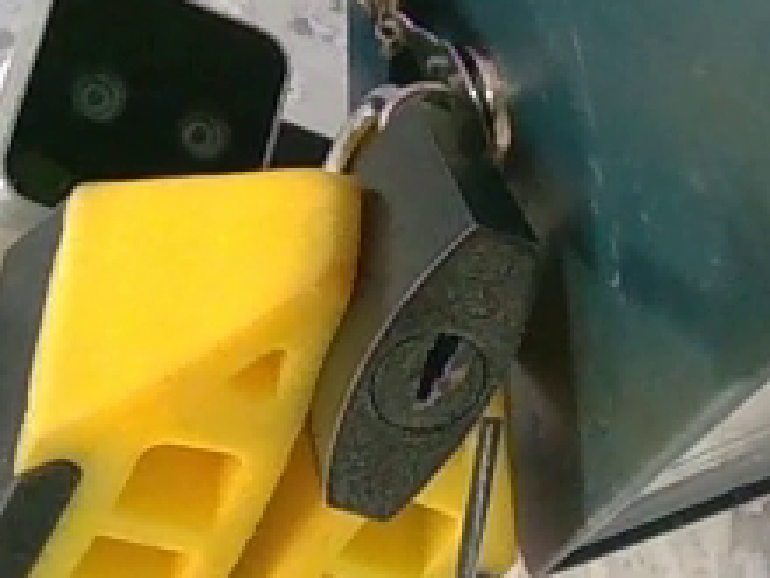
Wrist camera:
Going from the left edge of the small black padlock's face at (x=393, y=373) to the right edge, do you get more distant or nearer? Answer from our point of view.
More distant.
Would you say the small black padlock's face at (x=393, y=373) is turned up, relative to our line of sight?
Nope.
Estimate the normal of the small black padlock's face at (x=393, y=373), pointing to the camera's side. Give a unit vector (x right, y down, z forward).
(0.19, 0.51, -0.84)
